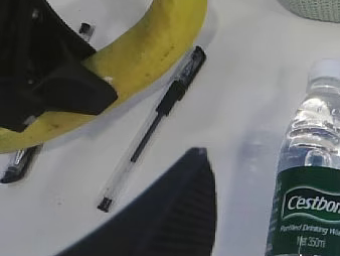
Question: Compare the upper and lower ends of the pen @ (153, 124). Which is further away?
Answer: Upper.

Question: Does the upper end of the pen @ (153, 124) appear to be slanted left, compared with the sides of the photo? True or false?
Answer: False.

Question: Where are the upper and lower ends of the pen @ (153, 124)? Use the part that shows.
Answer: (202, 49) and (99, 209)

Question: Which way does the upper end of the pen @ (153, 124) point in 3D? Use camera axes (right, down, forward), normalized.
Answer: (0.50, -0.85, 0.19)

